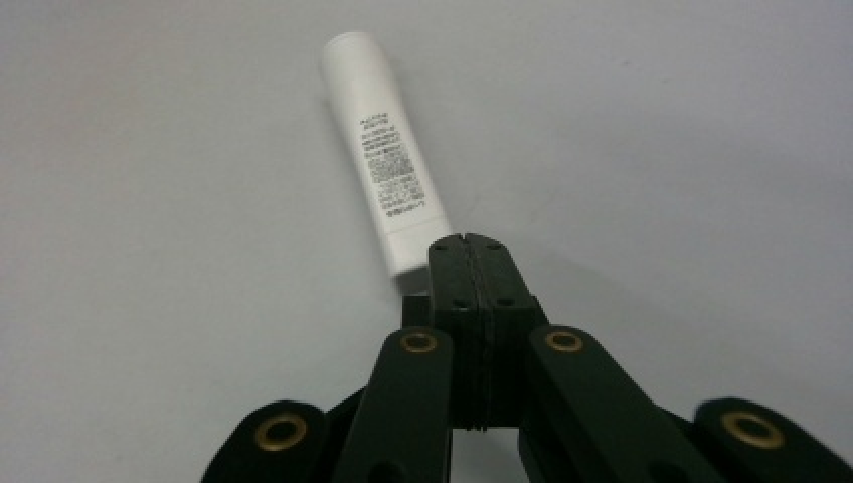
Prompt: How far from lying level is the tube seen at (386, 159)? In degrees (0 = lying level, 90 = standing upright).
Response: 0 degrees

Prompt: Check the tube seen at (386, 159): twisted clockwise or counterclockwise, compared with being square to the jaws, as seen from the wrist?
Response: counterclockwise

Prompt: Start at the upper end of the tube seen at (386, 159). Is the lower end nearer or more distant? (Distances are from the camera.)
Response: nearer

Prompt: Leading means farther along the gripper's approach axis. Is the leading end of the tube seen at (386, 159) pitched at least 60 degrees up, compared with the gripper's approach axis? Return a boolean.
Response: false

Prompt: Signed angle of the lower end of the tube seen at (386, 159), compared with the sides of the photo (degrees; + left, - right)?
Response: -19

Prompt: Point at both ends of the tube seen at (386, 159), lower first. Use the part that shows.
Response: (425, 272) and (343, 33)

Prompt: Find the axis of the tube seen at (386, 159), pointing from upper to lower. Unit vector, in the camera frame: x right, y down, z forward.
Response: x=0.30, y=0.84, z=-0.46

